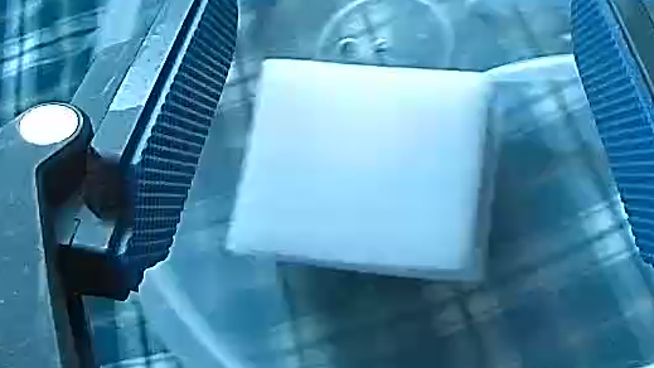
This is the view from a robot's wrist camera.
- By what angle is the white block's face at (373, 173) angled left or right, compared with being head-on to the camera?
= left by 17 deg
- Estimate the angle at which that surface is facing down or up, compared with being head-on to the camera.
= up by 18 deg
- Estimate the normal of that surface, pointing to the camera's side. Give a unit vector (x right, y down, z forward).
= (-0.33, -0.28, -0.90)
